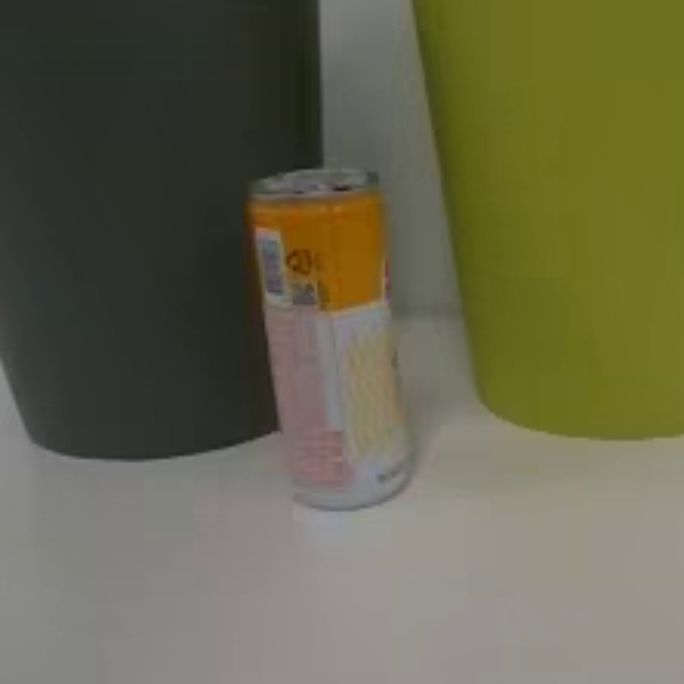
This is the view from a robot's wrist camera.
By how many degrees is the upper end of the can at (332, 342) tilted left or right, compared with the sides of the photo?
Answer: Left by 8°
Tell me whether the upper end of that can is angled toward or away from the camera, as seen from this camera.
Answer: Toward the camera
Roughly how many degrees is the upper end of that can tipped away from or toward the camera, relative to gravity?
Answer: Toward the camera by 1°
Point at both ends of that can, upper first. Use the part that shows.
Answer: (309, 170) and (356, 509)
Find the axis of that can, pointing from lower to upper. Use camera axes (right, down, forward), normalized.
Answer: x=-0.12, y=-0.94, z=-0.32
